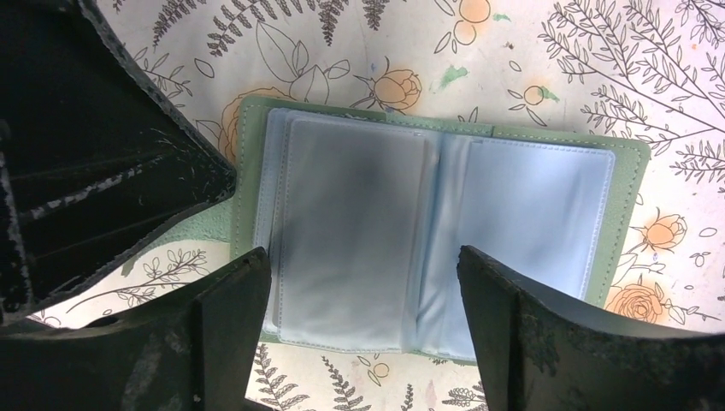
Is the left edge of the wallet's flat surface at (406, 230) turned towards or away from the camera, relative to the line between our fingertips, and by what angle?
1° away.
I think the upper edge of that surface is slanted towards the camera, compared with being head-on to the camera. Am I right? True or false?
True.
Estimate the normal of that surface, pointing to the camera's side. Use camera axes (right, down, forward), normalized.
(-0.03, 0.17, -0.98)
